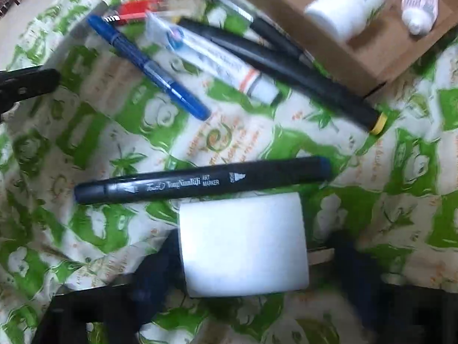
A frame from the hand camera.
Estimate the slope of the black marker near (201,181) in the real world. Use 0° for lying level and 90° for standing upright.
3°.
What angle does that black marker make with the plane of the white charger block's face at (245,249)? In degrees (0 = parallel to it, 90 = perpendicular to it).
1°.
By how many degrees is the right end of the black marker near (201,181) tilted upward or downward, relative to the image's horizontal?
6° up.
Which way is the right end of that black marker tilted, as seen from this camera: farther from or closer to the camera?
Closer.
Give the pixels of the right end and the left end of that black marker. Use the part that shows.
(331,167) and (74,194)
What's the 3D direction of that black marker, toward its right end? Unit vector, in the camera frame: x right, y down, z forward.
x=0.99, y=-0.10, z=-0.08
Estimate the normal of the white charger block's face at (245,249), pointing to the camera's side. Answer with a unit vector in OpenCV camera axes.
x=-0.12, y=-0.22, z=-0.97
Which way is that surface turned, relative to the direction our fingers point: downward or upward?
Up.
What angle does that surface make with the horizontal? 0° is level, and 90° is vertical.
6°.
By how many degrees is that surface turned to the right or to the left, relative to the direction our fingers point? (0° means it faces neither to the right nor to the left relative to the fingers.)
0°.
